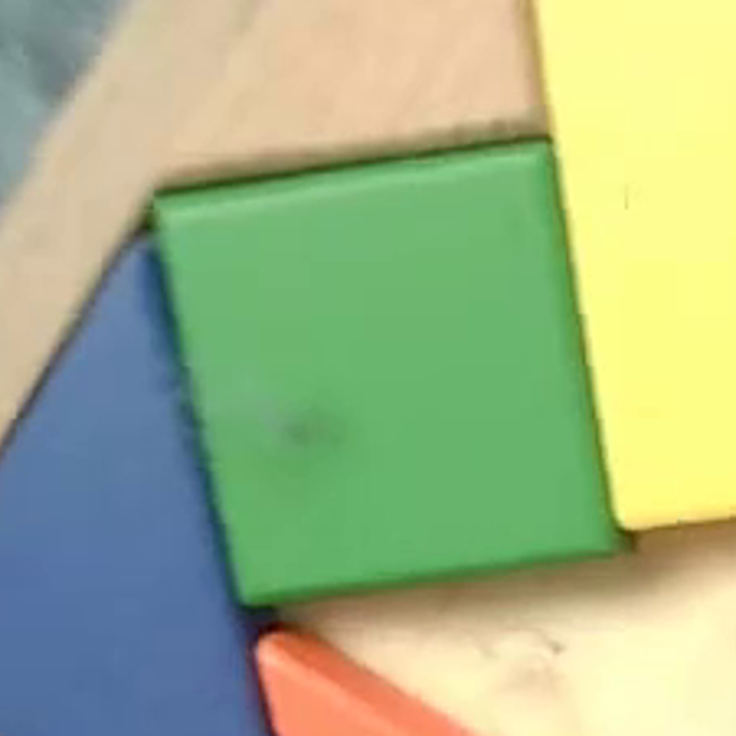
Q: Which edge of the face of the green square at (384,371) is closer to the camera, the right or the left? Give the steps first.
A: Normal (right, down, forward): [-0.41, 0.00, -0.91]
Result: Right
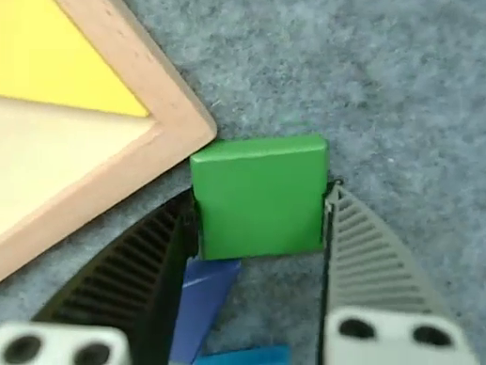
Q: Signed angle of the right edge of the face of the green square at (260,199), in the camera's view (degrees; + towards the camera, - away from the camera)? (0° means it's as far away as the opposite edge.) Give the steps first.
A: Normal (right, down, forward): [-0.01, 0.53, -0.85]
Result: -2
